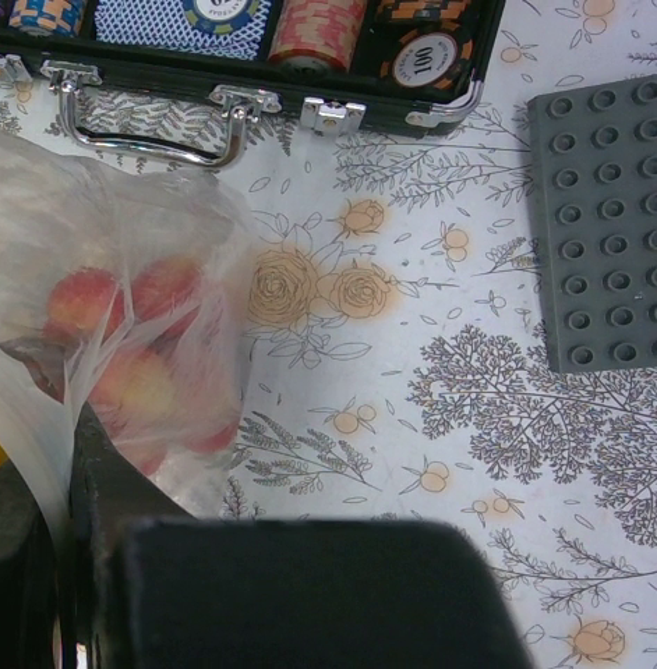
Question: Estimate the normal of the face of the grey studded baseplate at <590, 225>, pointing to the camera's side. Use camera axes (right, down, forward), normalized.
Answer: x=0.13, y=0.05, z=-0.99

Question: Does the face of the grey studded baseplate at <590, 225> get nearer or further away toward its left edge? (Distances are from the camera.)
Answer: Nearer

